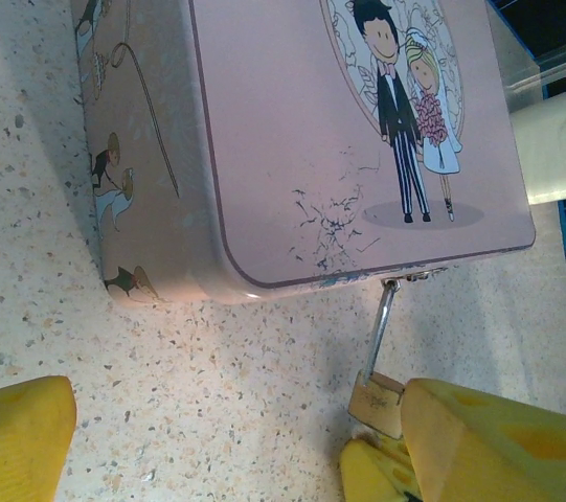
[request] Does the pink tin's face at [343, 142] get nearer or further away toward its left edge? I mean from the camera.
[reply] nearer
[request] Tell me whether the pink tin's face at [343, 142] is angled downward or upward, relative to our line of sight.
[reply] upward
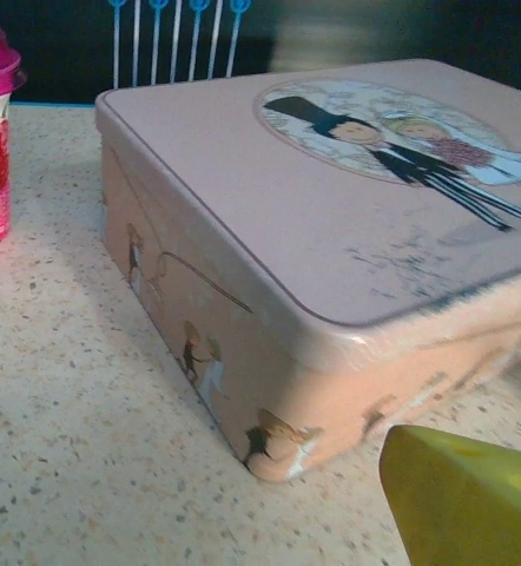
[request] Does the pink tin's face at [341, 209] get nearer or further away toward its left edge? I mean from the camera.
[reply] nearer
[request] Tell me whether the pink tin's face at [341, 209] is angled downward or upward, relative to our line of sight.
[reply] upward
